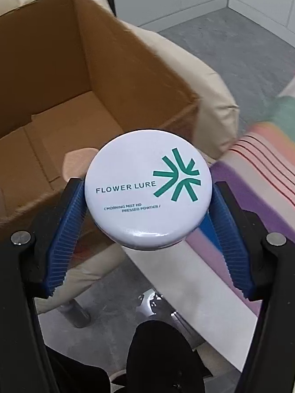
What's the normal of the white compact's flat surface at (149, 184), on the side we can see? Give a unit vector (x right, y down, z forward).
(-0.03, -0.34, -0.94)

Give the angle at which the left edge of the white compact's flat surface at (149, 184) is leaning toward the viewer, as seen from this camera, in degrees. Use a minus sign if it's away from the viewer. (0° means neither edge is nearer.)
-1

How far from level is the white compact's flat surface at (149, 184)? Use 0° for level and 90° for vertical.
3 deg

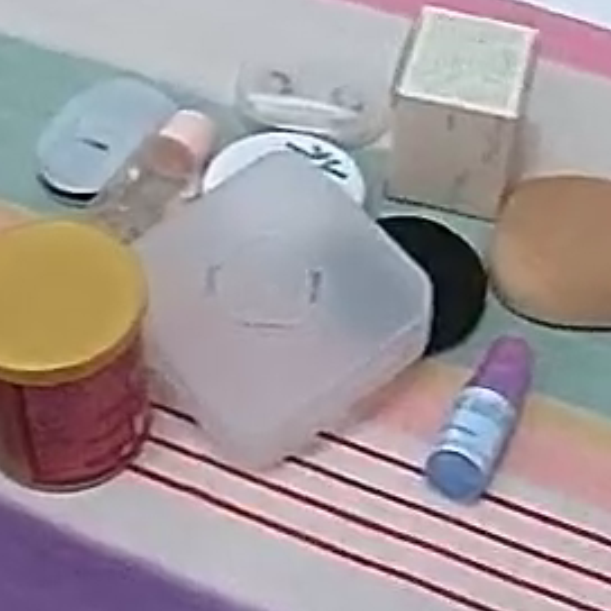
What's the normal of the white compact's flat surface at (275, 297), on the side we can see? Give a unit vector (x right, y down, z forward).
(-0.06, -0.48, -0.88)

